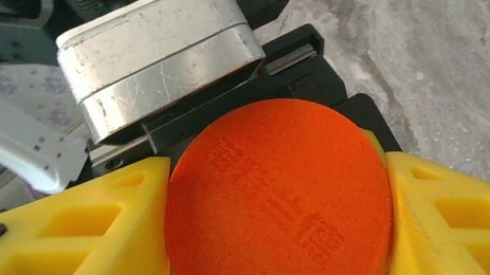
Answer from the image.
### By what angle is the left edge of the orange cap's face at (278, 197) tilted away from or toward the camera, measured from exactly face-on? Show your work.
Normal (right, down, forward): [-0.14, -0.38, -0.92]
Result: 4 degrees away from the camera

